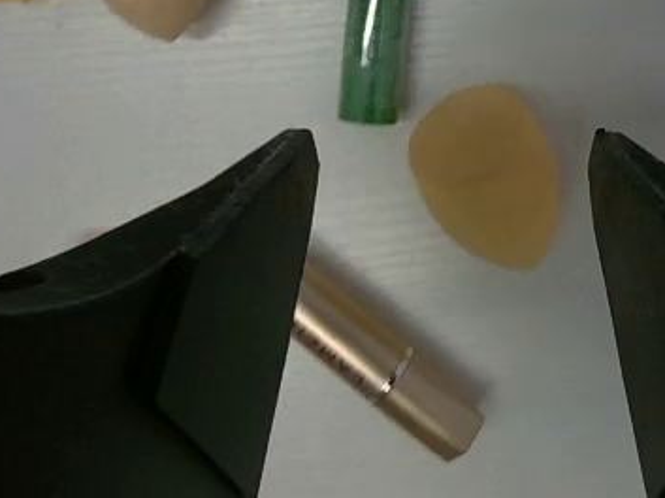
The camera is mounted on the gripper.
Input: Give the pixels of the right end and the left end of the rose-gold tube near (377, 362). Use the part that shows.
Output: (470, 445) and (290, 283)
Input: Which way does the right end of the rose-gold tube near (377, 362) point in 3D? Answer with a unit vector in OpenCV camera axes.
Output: [0.75, 0.66, 0.04]
